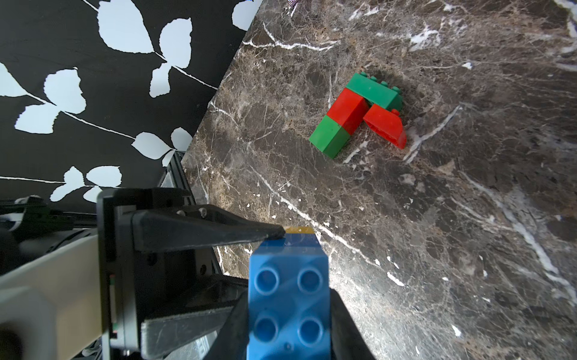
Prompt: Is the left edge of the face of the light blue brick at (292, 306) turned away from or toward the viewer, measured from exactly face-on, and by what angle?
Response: 0 deg

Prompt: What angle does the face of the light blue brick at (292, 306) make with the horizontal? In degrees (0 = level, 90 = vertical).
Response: 37 deg

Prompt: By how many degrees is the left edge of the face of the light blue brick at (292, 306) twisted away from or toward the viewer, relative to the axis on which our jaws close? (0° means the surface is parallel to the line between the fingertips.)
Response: 1 deg away

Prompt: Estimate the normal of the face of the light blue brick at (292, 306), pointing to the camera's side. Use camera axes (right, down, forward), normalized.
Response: [-0.01, -0.19, -0.98]

